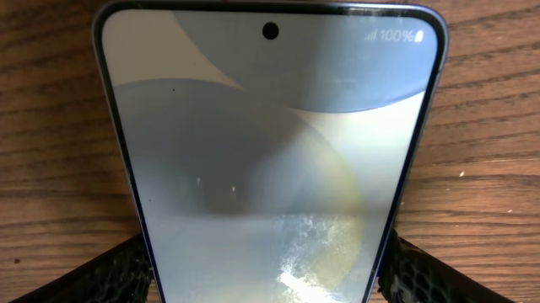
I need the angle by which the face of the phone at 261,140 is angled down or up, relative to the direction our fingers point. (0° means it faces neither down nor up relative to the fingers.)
0 degrees
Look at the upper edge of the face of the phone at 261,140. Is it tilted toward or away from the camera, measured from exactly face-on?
Toward the camera
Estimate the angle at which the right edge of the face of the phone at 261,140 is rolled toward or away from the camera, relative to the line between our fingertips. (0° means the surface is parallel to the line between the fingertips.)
Away from the camera by 1 degree
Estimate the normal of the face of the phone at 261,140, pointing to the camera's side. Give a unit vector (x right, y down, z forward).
(0.01, 0.44, -0.90)
